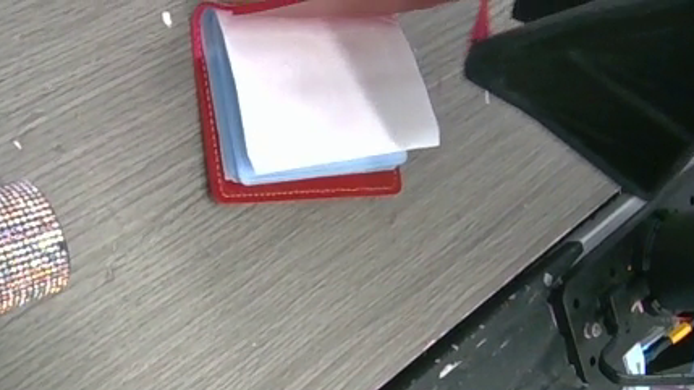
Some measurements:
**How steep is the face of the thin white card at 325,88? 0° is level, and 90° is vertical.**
11 deg

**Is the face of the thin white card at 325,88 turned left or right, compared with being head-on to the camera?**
Right

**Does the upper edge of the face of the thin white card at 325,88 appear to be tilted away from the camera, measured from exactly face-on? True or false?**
True

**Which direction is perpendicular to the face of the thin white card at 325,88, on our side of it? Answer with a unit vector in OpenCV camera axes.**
x=0.55, y=-0.29, z=-0.78

